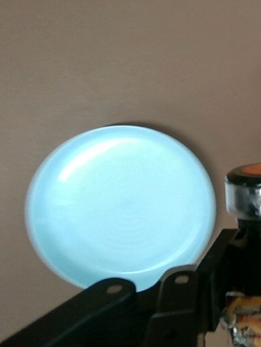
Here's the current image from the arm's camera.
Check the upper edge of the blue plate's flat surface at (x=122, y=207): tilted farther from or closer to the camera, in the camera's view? closer to the camera
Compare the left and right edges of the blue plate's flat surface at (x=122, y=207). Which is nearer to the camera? the right edge
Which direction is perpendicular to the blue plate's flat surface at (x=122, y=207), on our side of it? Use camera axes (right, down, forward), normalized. [-0.20, 0.24, -0.95]
